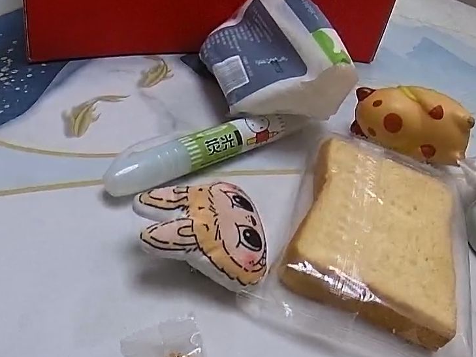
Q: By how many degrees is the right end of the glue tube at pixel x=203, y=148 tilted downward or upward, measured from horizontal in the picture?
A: Up by 18°
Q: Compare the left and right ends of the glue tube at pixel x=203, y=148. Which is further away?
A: Right
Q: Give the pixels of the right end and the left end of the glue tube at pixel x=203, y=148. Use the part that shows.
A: x=305, y=116 and x=102, y=184
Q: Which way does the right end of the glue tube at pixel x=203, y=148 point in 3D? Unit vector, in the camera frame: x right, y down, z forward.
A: [0.77, -0.30, 0.56]
